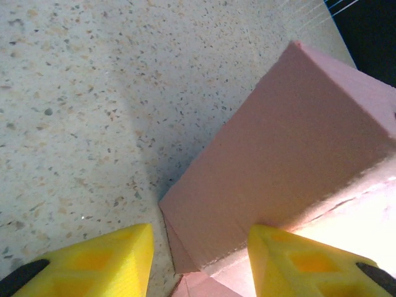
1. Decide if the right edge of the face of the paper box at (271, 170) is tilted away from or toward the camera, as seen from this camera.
Toward
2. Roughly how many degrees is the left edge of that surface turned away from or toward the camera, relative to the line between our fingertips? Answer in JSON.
{"direction": "away", "degrees": 45}
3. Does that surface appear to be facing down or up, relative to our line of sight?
Down
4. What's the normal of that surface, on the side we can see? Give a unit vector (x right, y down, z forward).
[-0.72, 0.13, -0.68]
